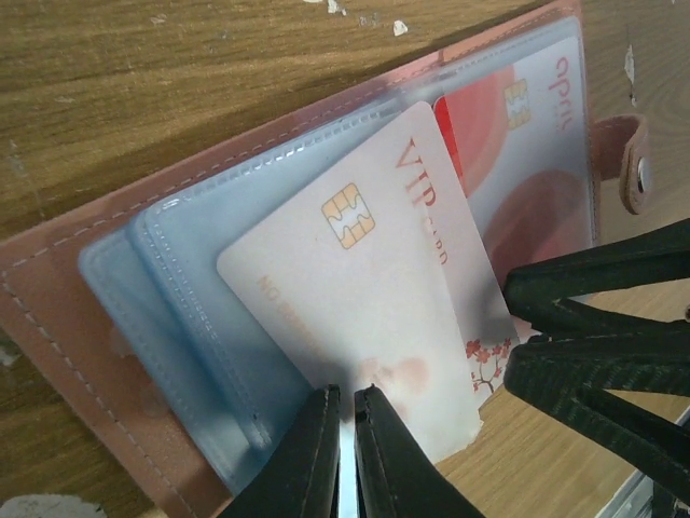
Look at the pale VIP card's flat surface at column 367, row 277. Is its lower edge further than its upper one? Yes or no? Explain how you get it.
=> Normal (right, down, forward): [0.52, 0.22, -0.82]
Result: yes
